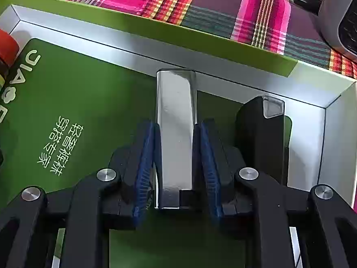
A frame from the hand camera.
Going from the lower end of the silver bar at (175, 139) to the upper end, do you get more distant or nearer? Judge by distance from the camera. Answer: More distant.
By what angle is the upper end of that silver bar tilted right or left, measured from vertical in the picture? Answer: Right by 2°.
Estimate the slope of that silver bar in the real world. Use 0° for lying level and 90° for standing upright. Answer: 0°.
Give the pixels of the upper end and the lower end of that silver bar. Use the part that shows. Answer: (176, 69) and (173, 209)
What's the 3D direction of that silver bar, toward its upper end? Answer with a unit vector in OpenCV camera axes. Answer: (0.02, -0.95, 0.30)
